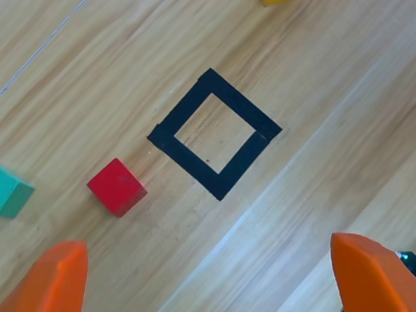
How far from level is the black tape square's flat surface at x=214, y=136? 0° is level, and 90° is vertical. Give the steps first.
Normal (right, down, forward): (0.04, -0.23, -0.97)
Up: (0.04, -0.23, -0.97)
Result: 0 degrees
